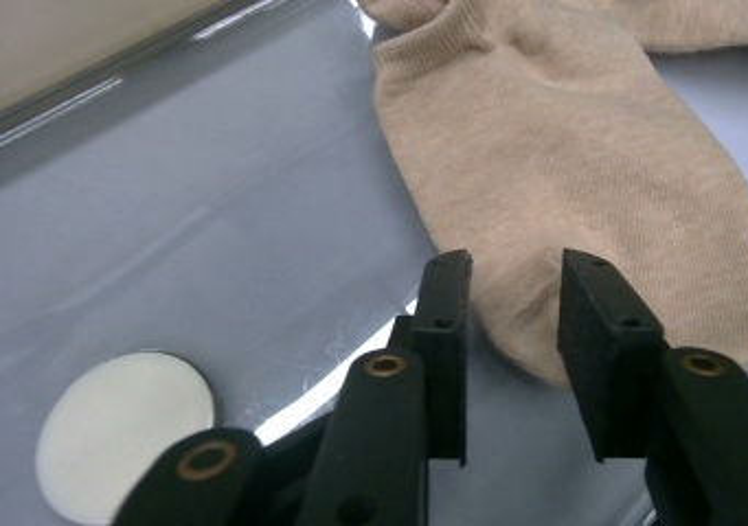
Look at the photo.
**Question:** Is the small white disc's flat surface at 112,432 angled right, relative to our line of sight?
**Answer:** Nope.

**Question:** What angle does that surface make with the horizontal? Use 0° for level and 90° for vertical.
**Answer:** 1 degree.

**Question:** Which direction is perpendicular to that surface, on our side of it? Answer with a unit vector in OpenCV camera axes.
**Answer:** x=-0.11, y=-0.38, z=-0.92

